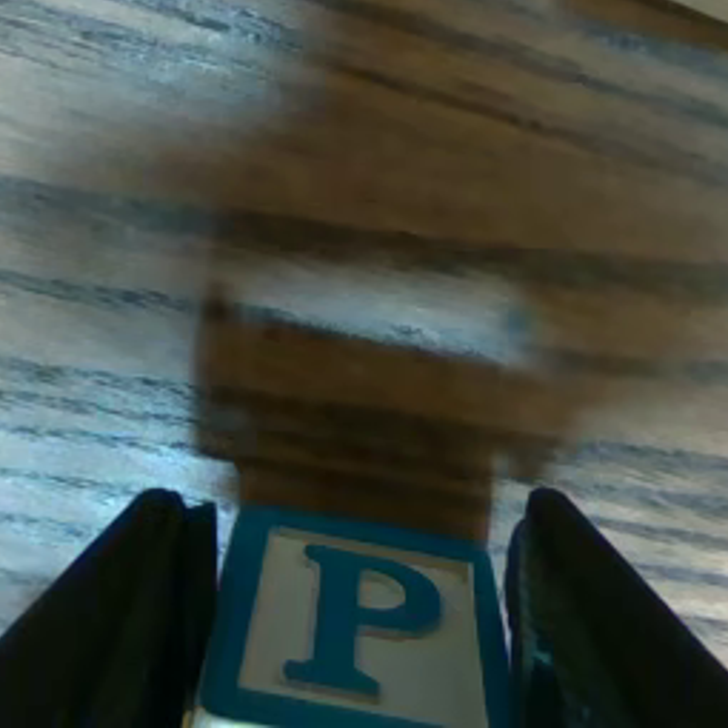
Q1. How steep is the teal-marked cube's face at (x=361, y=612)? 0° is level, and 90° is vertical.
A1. 87 degrees

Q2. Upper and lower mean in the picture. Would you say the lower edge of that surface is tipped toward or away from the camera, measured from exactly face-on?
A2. toward the camera

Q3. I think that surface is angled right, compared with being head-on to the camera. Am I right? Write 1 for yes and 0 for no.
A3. 1

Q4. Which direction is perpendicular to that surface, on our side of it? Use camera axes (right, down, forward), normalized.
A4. [0.15, -0.90, -0.42]

